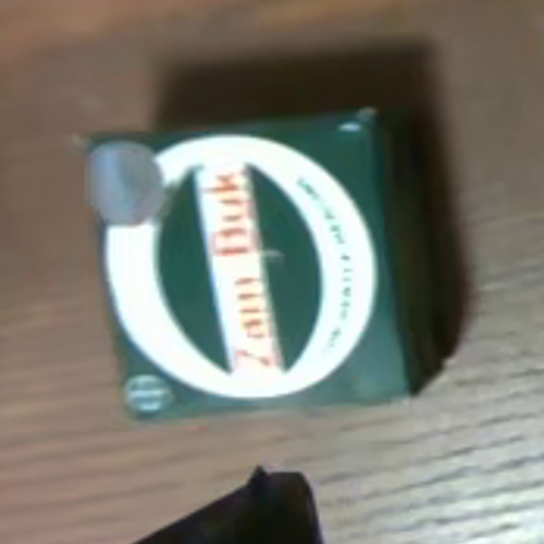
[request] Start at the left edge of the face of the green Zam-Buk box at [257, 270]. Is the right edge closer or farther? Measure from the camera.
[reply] closer
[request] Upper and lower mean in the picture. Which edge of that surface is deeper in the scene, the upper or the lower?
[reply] the lower edge
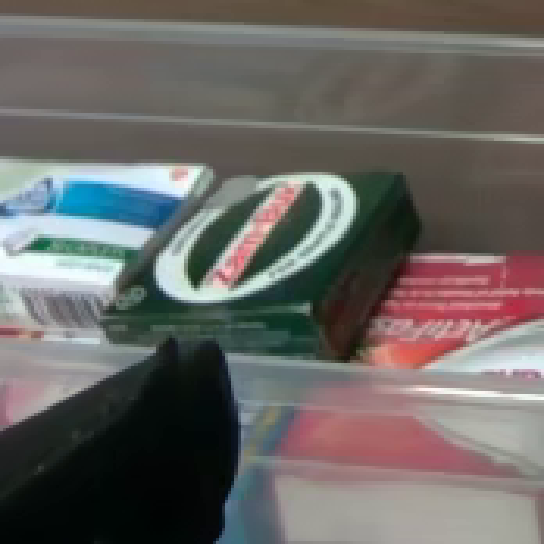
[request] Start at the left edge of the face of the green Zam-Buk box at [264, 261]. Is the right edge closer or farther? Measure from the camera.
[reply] closer
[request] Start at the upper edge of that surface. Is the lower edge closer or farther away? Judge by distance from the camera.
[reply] closer
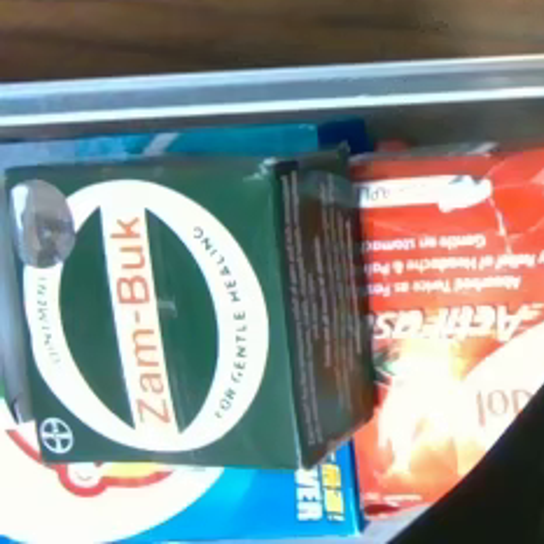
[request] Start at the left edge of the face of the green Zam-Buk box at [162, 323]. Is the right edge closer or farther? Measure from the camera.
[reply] closer
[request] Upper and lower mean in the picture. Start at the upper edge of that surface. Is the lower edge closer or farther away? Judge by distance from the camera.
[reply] farther away
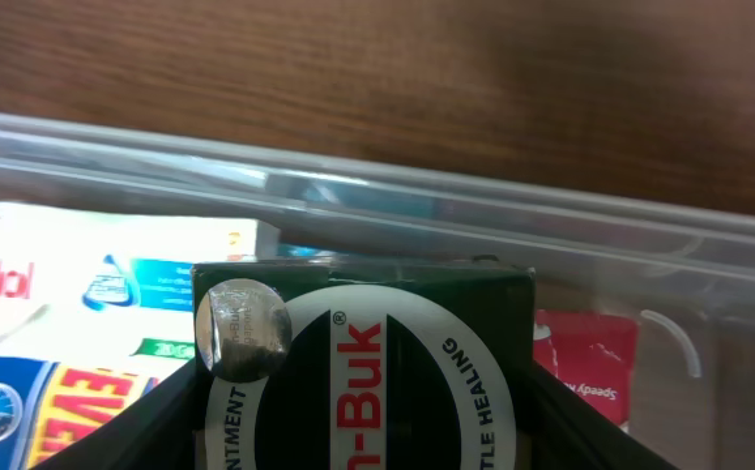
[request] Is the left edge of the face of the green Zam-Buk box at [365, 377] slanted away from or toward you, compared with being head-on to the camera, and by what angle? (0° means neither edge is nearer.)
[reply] toward me by 1°
